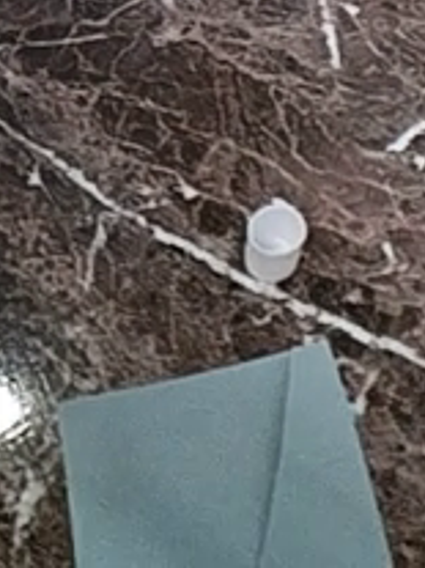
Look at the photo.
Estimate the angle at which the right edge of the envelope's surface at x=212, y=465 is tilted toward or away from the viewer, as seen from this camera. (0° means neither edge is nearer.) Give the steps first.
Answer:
Normal (right, down, forward): x=0.07, y=-0.52, z=-0.85
Result: Away from the viewer by 6 degrees
